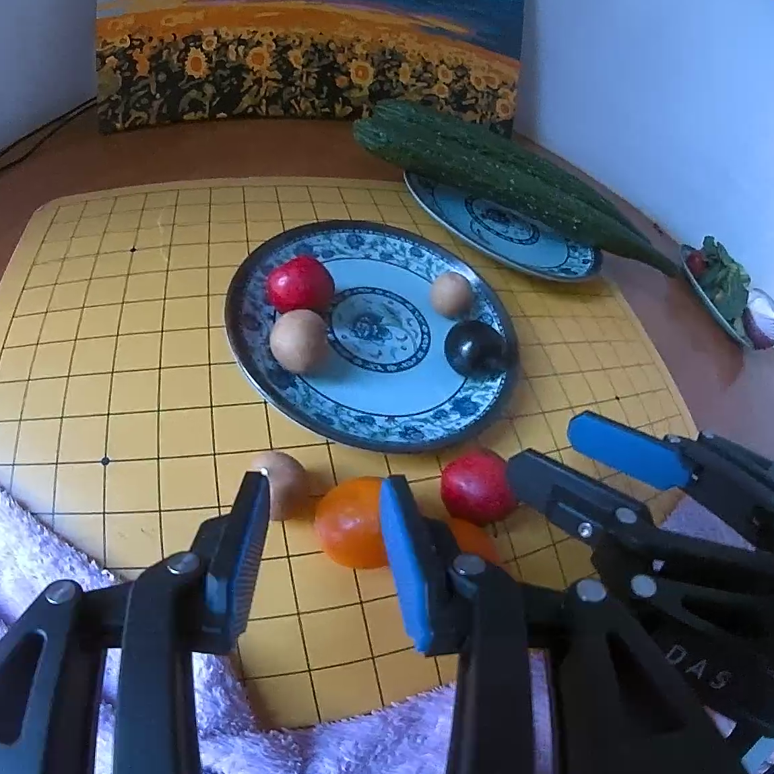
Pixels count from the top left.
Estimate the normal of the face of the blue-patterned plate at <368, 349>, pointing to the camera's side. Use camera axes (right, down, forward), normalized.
(0.28, -0.54, -0.79)
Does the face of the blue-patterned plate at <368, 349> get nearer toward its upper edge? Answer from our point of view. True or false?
false
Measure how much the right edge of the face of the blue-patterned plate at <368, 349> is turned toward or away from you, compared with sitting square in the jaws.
8 degrees away from me
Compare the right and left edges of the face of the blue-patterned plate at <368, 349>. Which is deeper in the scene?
the right edge
